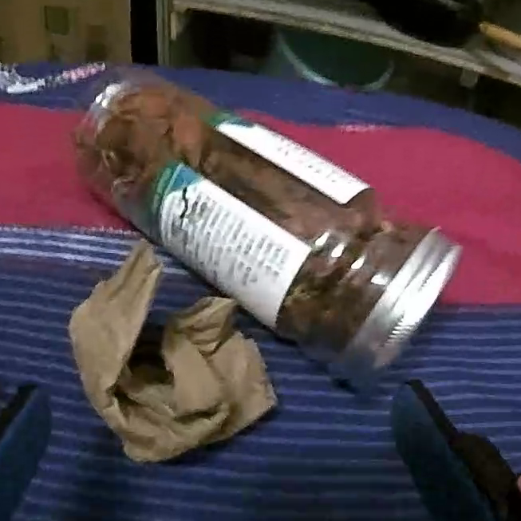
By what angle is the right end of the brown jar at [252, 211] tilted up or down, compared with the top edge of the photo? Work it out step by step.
Ends: right [416, 330]; left [84, 97]
Result: Down by 35°
